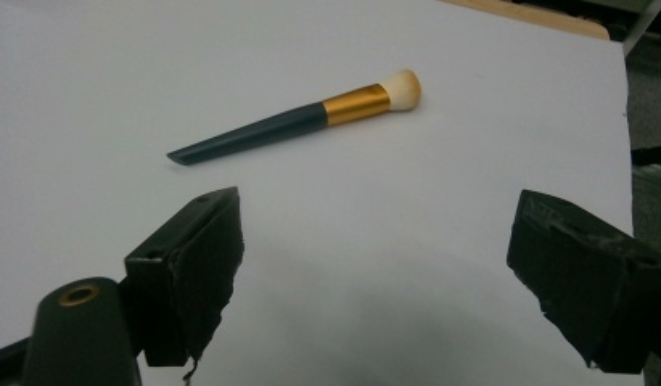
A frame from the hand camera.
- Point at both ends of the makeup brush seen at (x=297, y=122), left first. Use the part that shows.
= (x=170, y=160) and (x=419, y=85)
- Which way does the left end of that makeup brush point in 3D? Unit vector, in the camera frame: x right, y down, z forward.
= x=-0.91, y=0.34, z=-0.23
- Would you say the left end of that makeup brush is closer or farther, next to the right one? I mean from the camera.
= Closer.
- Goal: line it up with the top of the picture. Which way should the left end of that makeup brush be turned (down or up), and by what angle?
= Turn it 17 degrees up.
